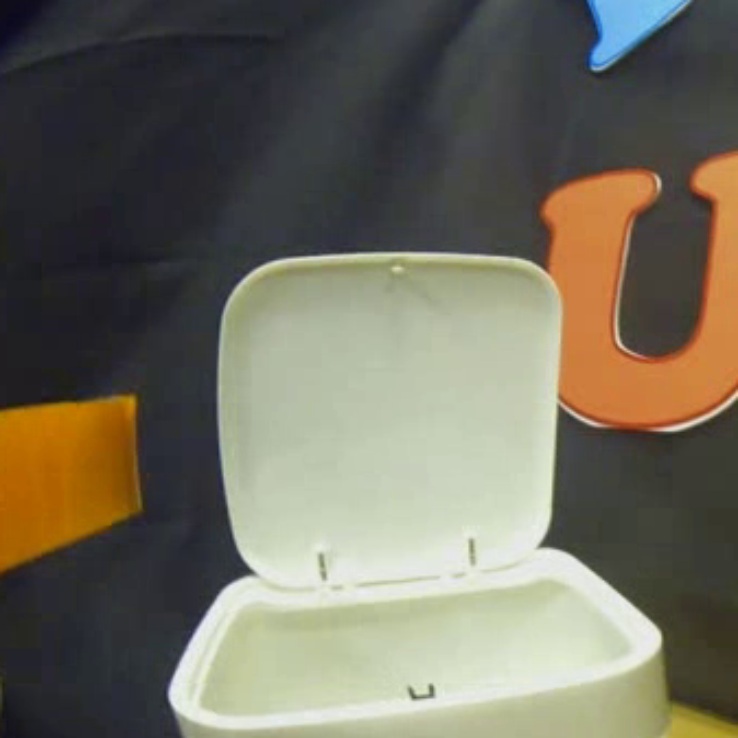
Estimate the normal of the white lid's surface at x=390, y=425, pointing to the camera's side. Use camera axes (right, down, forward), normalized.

[-0.03, -0.02, -1.00]

